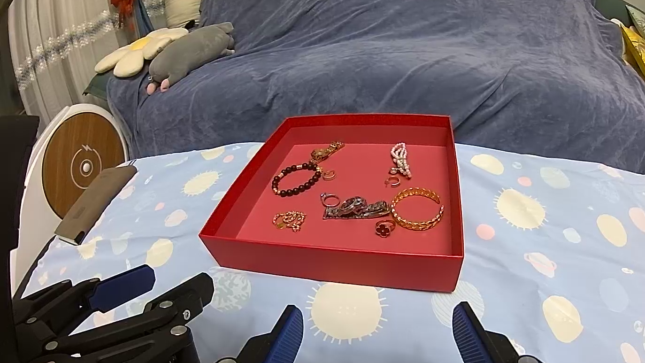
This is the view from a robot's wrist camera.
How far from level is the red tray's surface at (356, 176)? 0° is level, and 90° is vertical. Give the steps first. Normal (right, down, forward): [-0.19, -0.78, -0.60]
Up: [-0.17, -0.78, -0.60]
Result: 1°
